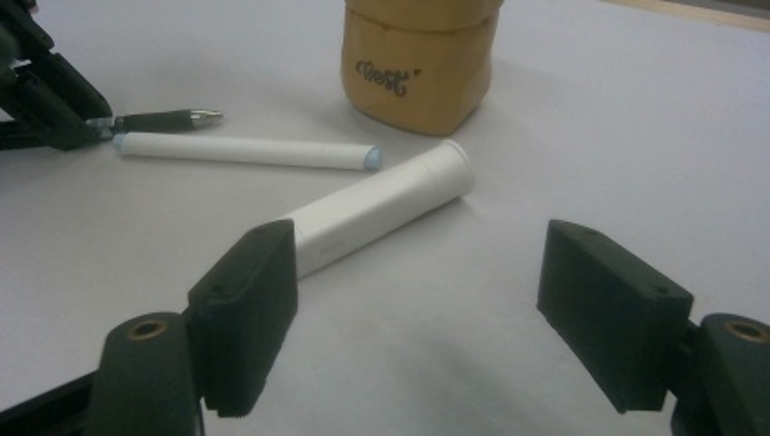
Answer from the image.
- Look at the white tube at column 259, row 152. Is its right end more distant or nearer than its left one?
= Nearer.
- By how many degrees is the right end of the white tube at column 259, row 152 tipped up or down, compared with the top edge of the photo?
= Down by 3 deg.
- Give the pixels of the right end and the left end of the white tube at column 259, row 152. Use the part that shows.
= column 380, row 159 and column 113, row 143
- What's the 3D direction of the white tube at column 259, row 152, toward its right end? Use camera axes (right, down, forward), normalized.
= (0.99, 0.08, -0.13)
